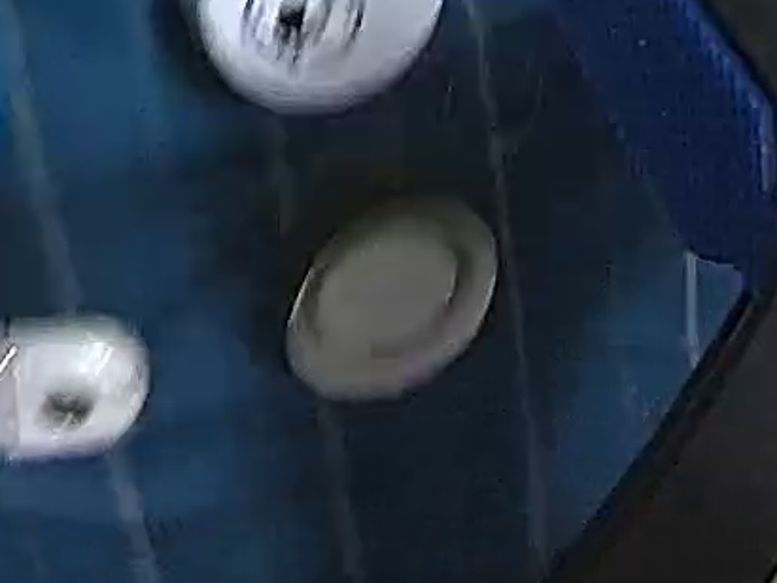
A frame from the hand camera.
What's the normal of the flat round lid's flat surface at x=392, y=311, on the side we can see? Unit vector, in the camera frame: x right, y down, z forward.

(0.46, 0.29, -0.84)

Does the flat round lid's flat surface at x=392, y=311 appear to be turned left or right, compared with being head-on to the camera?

Right

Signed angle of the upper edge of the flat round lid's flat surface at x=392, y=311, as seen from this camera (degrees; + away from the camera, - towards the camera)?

-20

